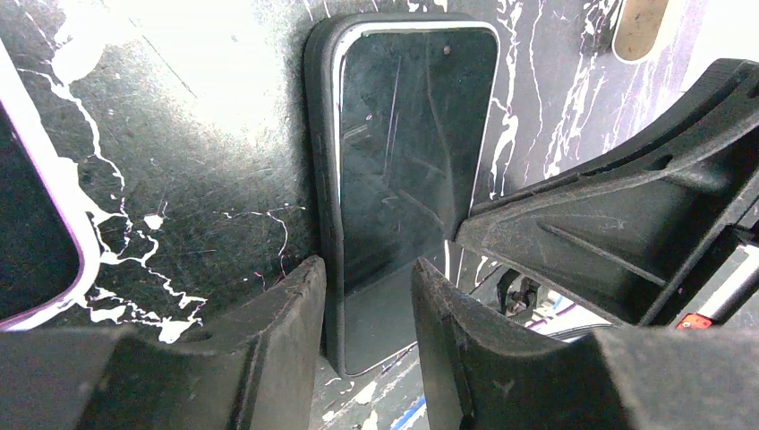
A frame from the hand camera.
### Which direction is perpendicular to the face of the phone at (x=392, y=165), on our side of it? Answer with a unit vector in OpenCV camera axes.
[0.61, 0.41, -0.68]

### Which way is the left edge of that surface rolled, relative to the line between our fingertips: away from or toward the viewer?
Toward the viewer

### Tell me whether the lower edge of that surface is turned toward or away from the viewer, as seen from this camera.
Away from the viewer

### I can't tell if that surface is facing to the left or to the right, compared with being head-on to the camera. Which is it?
To the right

